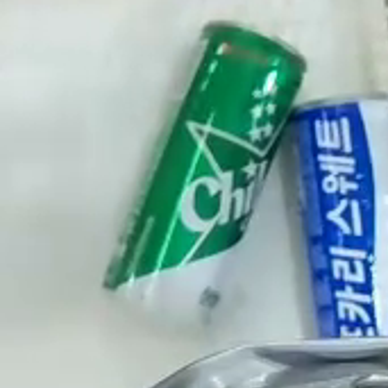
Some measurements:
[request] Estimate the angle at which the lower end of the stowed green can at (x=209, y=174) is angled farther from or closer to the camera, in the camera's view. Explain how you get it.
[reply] Ends: lower (x=151, y=311); upper (x=271, y=38)
Axis, upper to lower (right, down, forward): [-0.40, 0.92, -0.03]
Result: Closer to the camera by 3°
